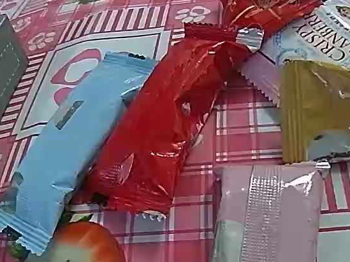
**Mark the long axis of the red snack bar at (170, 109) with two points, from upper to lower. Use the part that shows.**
(232, 12) and (115, 211)

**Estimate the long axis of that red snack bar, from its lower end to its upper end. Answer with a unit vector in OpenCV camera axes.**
[0.44, -0.80, 0.42]

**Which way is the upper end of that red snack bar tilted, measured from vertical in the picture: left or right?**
right

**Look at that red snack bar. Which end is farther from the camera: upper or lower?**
upper

